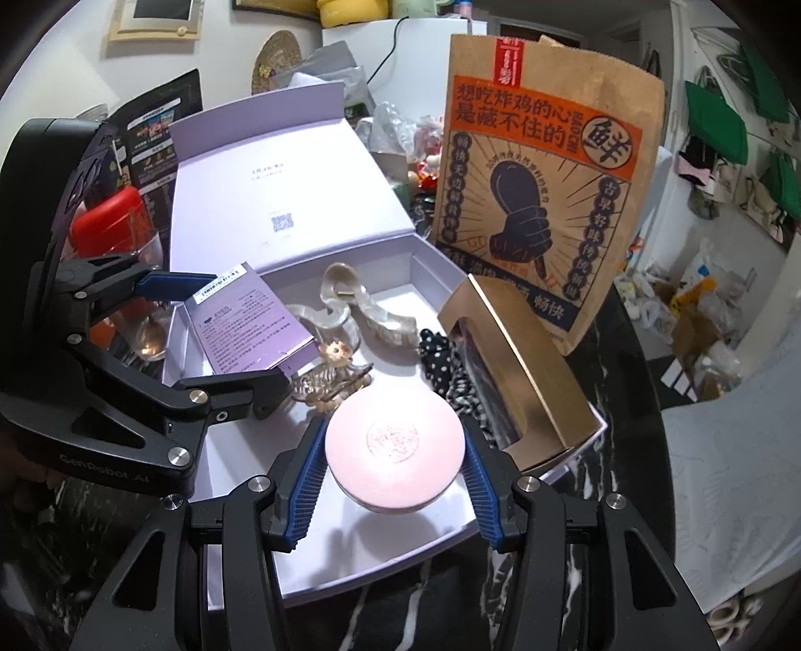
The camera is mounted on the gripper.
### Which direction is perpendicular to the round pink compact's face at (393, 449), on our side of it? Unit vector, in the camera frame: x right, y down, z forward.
[-0.01, -0.67, -0.74]

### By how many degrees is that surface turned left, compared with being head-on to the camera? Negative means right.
2

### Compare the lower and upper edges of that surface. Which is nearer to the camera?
Lower.

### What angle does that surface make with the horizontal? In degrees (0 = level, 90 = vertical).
4°.

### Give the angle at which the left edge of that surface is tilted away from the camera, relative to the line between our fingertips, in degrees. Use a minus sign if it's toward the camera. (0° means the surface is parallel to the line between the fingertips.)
2

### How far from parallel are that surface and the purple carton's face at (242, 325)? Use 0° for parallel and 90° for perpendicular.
3°.

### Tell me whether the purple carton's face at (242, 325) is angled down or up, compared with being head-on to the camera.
Up.

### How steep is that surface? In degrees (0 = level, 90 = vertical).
6°.

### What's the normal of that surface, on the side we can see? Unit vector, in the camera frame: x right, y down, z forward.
[0.00, -0.64, -0.77]

